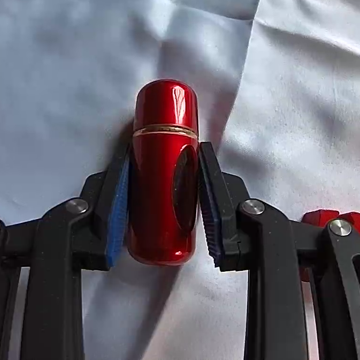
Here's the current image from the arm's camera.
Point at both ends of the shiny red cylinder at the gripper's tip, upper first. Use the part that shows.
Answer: column 168, row 79 and column 158, row 265
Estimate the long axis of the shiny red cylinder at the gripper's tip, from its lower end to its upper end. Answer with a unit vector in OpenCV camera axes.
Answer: [0.04, -1.00, 0.06]
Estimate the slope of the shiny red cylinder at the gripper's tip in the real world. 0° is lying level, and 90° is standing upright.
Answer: 6 degrees
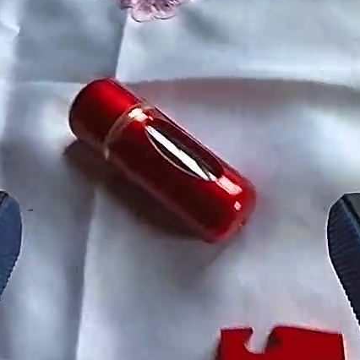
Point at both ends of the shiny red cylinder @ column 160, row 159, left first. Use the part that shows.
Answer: column 80, row 91 and column 241, row 224
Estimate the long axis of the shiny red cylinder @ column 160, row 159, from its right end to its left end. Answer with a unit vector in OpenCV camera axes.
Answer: [-0.75, -0.62, 0.24]
